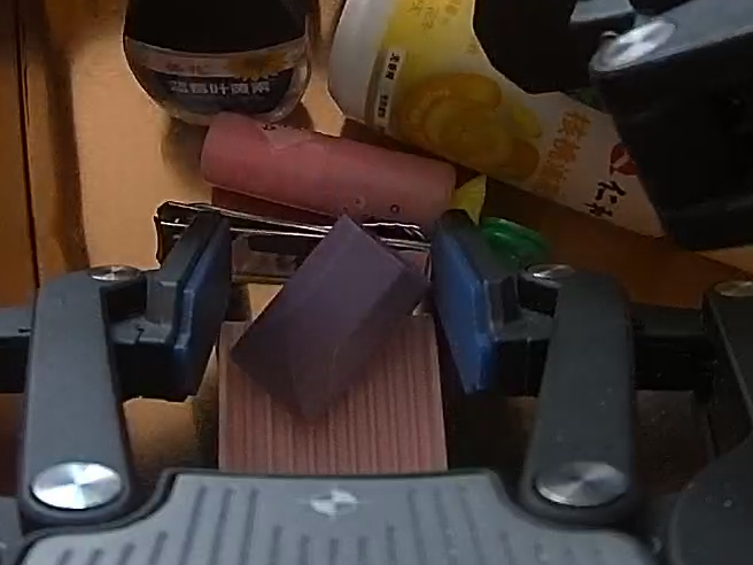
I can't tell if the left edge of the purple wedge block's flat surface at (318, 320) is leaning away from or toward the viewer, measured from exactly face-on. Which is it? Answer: Away from the viewer.
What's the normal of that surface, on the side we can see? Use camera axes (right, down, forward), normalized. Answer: [-0.17, -0.01, -0.99]
